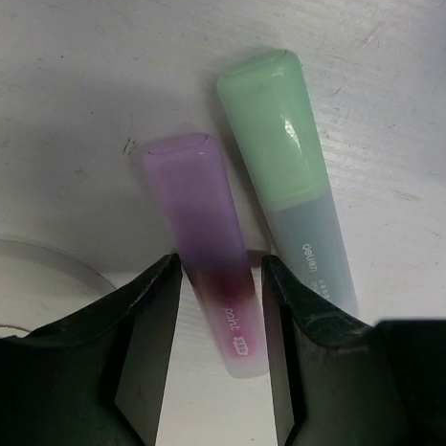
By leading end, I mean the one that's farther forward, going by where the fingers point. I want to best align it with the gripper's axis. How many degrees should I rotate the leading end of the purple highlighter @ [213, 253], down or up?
Turn it 73 degrees down
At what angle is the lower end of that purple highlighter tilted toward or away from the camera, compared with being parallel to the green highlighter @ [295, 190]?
0 degrees
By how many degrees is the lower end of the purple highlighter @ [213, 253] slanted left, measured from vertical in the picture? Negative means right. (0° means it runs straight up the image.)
-18
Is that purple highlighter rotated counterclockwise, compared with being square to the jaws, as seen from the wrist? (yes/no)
Yes
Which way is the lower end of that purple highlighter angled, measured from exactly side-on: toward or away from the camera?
Away from the camera
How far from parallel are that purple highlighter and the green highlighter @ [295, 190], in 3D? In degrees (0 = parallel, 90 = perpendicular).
9 degrees
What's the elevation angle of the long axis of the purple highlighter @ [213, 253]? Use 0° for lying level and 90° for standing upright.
1 degree
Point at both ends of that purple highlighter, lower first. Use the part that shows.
[252, 377] and [176, 134]
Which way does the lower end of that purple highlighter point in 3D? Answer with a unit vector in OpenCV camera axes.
(0.23, 0.81, 0.54)
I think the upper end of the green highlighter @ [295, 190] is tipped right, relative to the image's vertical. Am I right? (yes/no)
No
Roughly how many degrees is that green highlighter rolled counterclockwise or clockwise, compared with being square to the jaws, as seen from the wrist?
21 degrees counterclockwise
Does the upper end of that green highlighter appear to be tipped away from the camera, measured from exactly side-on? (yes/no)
No
